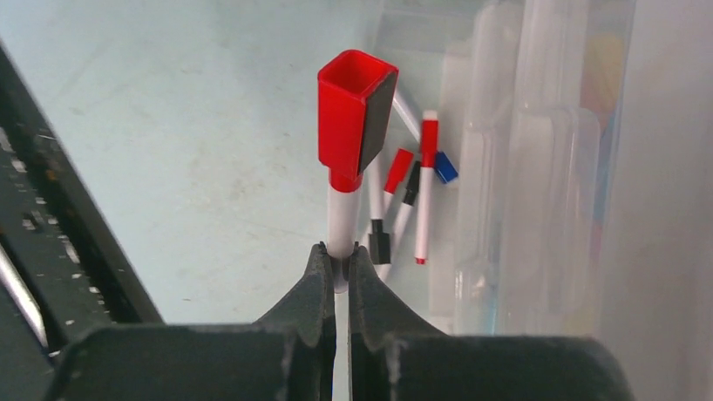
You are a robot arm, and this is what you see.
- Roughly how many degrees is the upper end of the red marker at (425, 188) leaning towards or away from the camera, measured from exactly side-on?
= Towards the camera by 7°.
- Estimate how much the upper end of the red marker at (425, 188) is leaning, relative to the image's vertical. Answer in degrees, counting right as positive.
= 5
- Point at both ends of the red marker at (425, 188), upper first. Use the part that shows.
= (432, 111) and (419, 264)
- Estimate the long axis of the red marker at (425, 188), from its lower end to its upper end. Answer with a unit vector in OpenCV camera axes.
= [0.05, -0.99, -0.16]
